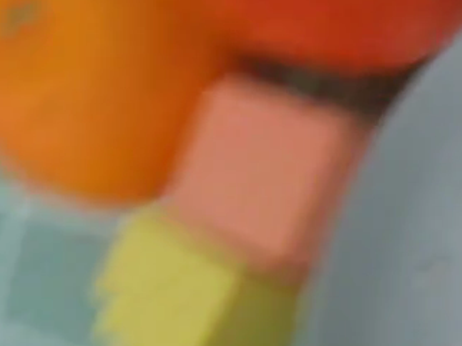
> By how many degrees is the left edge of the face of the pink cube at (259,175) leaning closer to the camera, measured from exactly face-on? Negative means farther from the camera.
-30
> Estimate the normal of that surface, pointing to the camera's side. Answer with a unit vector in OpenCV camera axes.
x=-0.51, y=-0.17, z=-0.84
